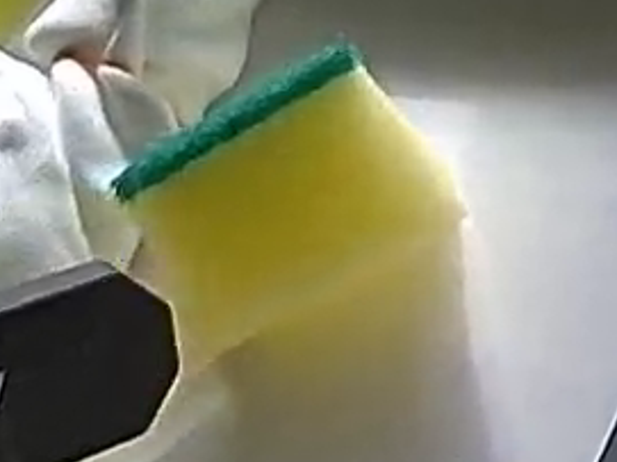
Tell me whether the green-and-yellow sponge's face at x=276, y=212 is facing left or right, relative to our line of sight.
Left.

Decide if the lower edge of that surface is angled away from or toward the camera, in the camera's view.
Away.

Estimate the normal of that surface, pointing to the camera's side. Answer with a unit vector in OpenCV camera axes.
x=-0.19, y=0.25, z=-0.95

